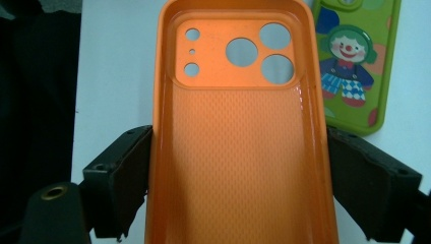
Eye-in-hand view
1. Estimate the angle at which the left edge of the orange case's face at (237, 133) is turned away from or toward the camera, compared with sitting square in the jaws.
0 degrees.
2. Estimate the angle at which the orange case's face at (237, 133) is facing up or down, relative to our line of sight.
Up by 9 degrees.
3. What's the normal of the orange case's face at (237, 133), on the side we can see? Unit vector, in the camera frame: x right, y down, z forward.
(0.01, -0.21, -0.98)
